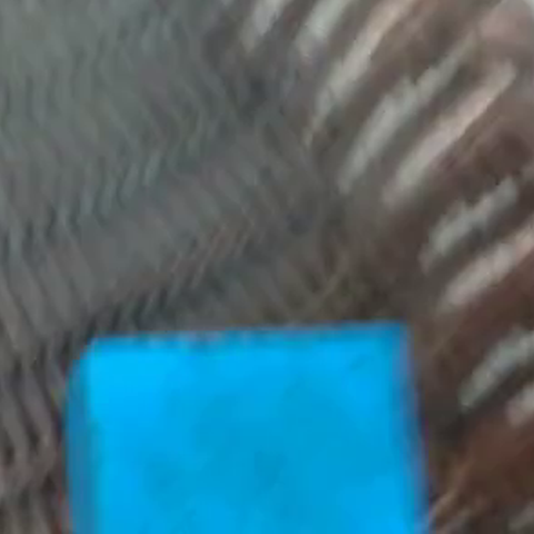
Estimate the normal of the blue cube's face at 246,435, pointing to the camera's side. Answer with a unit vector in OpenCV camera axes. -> [0.26, -0.12, -0.96]
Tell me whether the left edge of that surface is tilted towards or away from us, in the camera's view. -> towards
